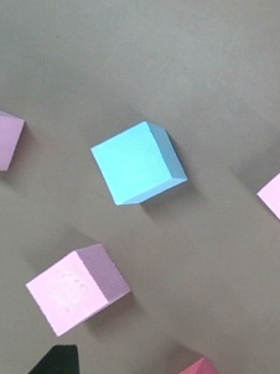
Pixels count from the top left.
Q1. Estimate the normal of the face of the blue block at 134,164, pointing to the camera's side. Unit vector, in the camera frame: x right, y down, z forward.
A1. [-0.33, 0.00, -0.94]

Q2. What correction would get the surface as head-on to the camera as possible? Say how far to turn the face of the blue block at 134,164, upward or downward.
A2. turn it 3 degrees downward

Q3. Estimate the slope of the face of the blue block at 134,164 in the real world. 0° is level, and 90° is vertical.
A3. 1 degree

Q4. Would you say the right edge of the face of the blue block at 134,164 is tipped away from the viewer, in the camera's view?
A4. no

